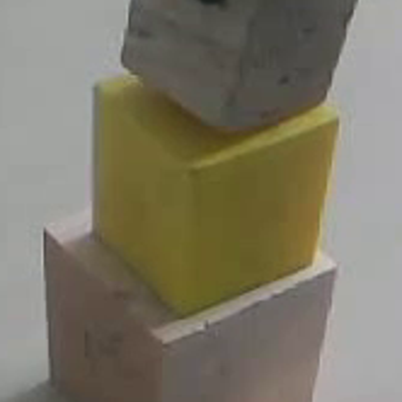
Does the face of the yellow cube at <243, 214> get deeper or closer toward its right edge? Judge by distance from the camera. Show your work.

Normal (right, down, forward): (0.56, 0.50, -0.66)
Result: deeper

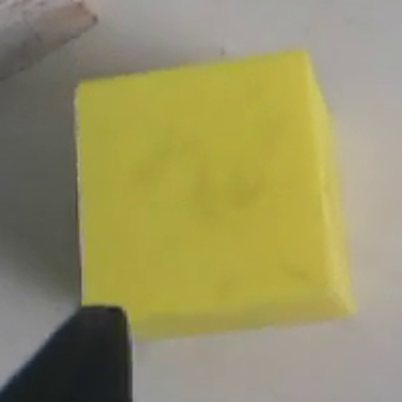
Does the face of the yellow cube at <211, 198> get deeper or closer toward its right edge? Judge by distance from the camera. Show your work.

Normal (right, down, forward): (-0.20, -0.19, -0.96)
Result: closer

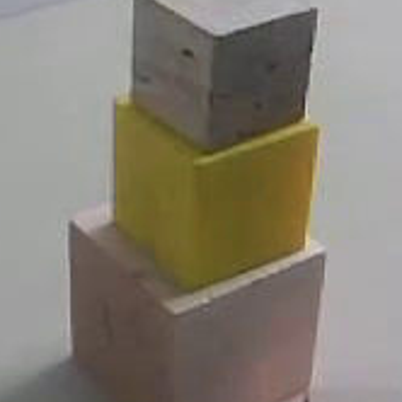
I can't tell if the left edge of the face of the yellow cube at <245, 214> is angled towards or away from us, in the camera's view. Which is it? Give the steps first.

Normal (right, down, forward): (0.55, 0.47, -0.69)
Result: towards

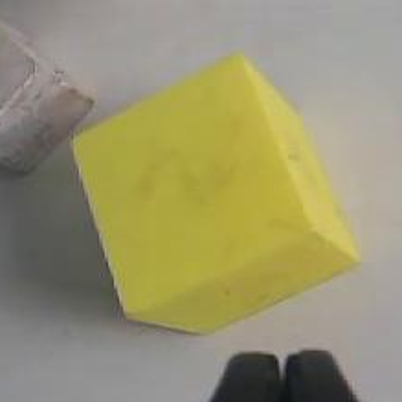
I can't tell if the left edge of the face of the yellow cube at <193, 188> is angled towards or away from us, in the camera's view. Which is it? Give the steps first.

Normal (right, down, forward): (-0.37, -0.22, -0.90)
Result: away

